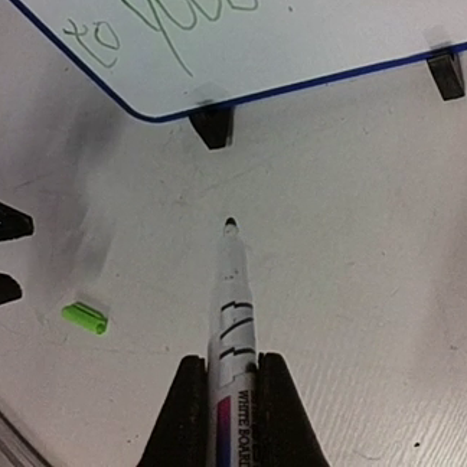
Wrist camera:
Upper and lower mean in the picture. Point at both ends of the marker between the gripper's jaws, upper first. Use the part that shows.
(233, 218) and (231, 466)
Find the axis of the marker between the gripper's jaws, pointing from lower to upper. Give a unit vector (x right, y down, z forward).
x=0.00, y=-0.50, z=0.86
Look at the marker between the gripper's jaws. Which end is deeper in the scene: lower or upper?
the upper end
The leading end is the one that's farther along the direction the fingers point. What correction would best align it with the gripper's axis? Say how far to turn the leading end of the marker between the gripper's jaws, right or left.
0°
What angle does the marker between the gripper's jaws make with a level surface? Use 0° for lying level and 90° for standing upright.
40°
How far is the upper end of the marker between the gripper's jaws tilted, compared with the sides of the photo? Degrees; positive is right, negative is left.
0
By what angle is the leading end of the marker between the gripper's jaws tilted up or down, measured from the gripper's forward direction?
down by 9°
